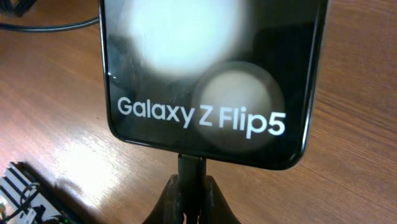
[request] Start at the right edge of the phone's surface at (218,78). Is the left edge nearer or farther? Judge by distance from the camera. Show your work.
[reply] Normal (right, down, forward): x=-0.30, y=0.19, z=-0.93
Result: Farther.
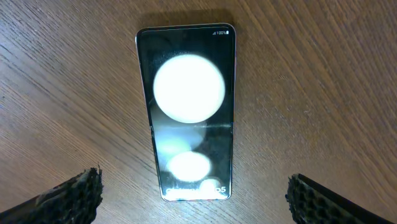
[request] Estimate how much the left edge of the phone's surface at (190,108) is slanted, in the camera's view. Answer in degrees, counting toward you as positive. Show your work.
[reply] Normal (right, down, forward): x=-0.02, y=0.39, z=-0.92
Result: -4
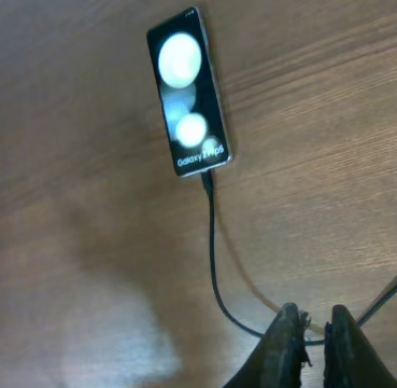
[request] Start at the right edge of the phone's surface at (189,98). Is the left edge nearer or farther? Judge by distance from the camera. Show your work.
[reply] Normal (right, down, forward): x=-0.64, y=0.05, z=-0.77
Result: Farther.
